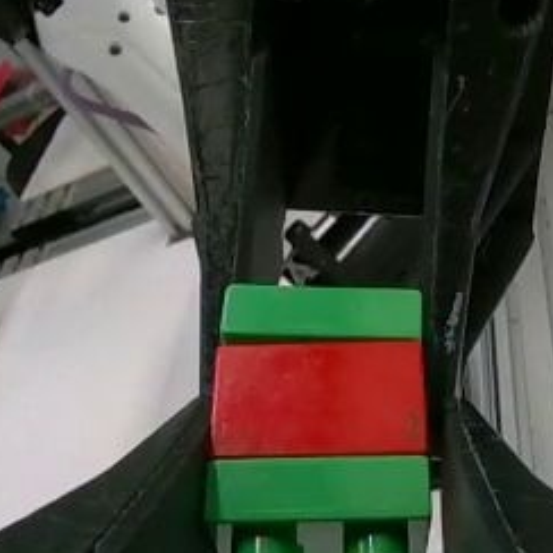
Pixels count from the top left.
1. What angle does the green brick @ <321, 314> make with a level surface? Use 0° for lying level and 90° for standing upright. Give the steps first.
Ends: right <420, 312>; left <220, 317>
Axis, left to right (right, down, forward): (1.00, -0.03, -0.08)
Up: (-0.49, -0.68, -0.55)
Result: 25 degrees
